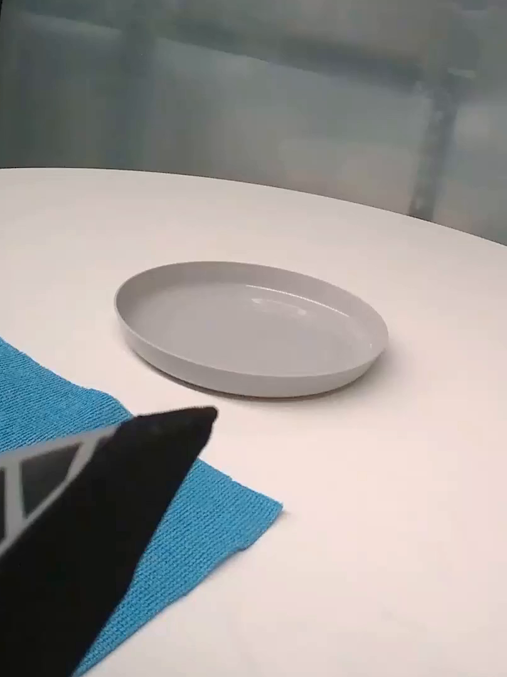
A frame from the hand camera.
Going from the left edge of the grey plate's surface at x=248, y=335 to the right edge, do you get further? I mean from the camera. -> yes
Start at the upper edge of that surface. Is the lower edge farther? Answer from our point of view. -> no
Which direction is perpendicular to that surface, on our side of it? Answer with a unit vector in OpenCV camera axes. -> [0.12, -0.88, -0.46]
